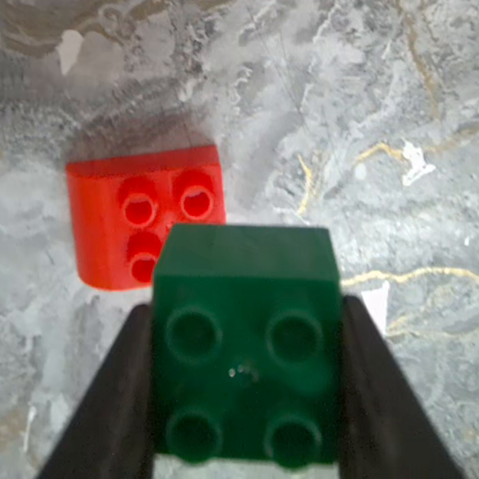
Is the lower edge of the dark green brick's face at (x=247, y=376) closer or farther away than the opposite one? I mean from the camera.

farther away

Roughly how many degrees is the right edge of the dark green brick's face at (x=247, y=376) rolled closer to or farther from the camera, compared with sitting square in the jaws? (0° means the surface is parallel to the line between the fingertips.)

closer by 1 deg

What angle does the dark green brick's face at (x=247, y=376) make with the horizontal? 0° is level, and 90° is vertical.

12 deg

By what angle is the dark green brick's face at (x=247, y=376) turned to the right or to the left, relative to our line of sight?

left by 1 deg

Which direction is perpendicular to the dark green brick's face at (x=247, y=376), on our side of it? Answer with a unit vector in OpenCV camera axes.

(-0.04, 0.30, -0.95)

